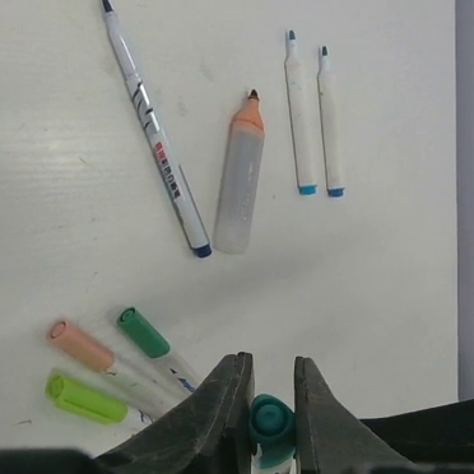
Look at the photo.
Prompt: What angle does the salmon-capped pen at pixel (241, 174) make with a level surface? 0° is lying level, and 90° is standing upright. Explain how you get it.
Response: Ends: upper (254, 89); lower (229, 253)
Axis, lower to upper (right, down, forward): [0.16, -0.98, 0.13]
Up: [0.74, 0.00, -0.67]
Result: 2 degrees

